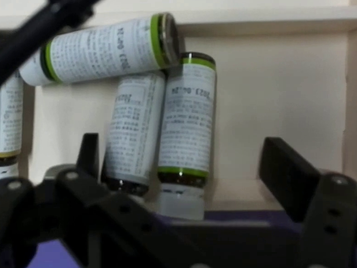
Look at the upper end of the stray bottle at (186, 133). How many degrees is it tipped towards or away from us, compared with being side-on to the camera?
3° away from us.
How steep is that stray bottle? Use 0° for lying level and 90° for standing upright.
12°.
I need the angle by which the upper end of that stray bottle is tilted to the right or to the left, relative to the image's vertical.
5° to the right.
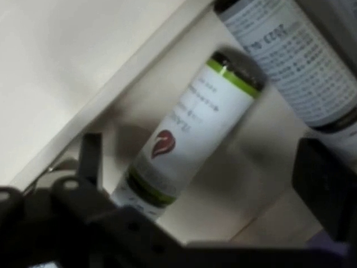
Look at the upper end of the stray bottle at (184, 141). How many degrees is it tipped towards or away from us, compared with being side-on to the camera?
10° towards us.
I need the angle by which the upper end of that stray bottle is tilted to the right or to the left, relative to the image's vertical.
39° to the right.
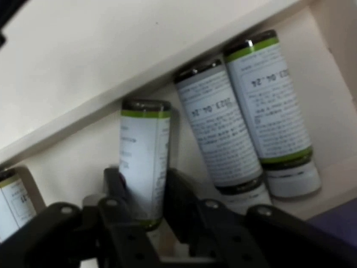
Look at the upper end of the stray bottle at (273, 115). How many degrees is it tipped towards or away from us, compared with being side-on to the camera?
14° towards us.
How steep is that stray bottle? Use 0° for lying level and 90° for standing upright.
4°.
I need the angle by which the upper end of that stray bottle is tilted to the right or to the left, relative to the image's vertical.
18° to the left.
